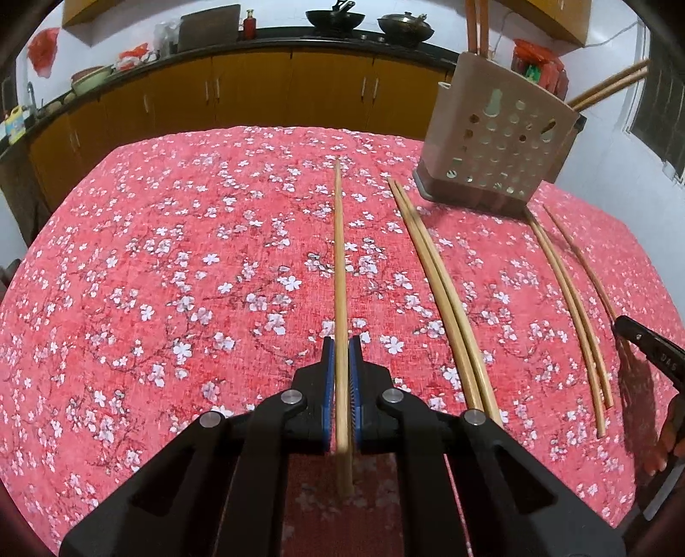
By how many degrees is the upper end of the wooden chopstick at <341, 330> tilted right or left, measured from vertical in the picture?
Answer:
1 degree left
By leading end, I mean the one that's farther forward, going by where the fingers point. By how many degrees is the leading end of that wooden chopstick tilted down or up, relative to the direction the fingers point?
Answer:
32 degrees up
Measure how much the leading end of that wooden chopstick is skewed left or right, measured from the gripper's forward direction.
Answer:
1 degree left
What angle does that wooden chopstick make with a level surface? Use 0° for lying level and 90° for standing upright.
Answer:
5 degrees
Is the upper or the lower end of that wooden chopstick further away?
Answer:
upper
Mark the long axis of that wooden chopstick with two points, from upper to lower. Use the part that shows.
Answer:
<337, 160> and <345, 497>
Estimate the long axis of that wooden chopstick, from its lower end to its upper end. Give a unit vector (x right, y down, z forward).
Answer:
x=-0.02, y=-0.73, z=0.68
